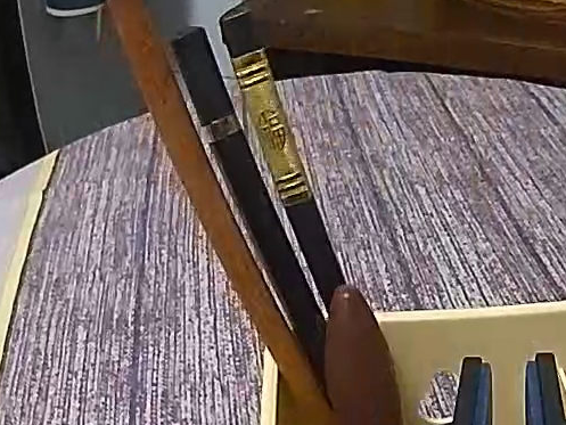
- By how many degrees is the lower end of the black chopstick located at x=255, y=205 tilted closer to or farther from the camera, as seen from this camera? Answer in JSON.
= {"direction": "farther", "degrees": 8}
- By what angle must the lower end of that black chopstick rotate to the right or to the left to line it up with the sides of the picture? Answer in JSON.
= {"turn": "left", "degrees": 24}
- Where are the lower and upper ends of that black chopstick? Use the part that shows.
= x=335, y=374 and x=185, y=32
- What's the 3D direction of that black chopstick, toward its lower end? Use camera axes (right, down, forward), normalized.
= [0.40, 0.90, 0.15]
